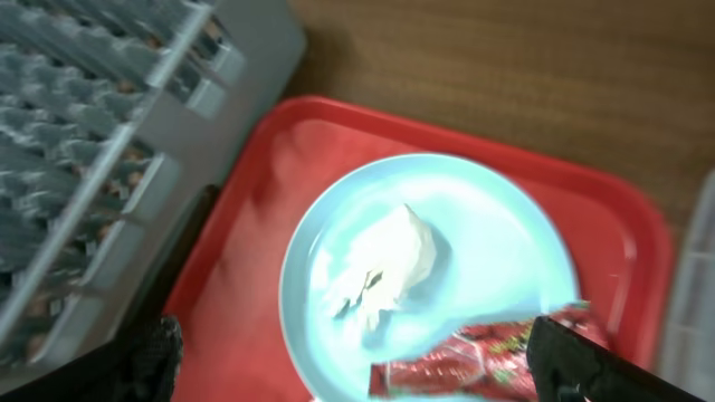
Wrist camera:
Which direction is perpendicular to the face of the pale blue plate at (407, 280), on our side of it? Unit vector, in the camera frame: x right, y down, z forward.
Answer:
(-0.20, -0.24, -0.95)
